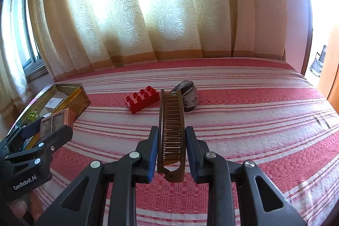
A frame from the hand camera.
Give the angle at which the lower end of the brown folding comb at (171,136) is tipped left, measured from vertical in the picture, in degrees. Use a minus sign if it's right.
1
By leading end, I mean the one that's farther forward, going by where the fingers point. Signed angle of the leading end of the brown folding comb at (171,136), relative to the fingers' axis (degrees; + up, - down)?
33
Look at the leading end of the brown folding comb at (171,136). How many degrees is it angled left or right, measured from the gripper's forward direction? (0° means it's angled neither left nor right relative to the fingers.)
1° right
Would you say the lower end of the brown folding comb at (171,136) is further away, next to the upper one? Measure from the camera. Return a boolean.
False
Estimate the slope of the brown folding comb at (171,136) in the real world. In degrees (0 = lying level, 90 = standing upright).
11°
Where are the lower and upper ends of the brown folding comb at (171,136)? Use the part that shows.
(170,182) and (172,89)
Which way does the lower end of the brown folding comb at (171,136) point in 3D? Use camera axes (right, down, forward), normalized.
[-0.02, 0.82, -0.57]
